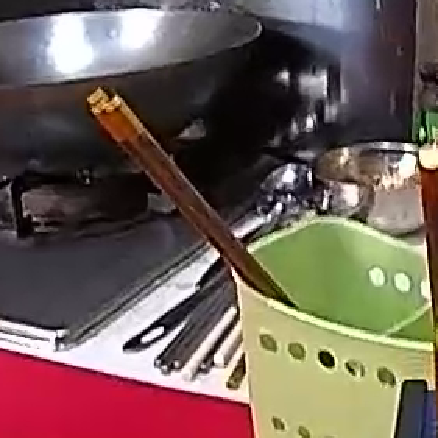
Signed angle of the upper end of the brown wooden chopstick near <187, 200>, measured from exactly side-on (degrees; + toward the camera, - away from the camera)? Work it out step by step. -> Ends: upper <93, 89>; lower <285, 309>
Axis, lower to upper (right, down, forward): [-0.57, -0.65, -0.51]
Result: 30
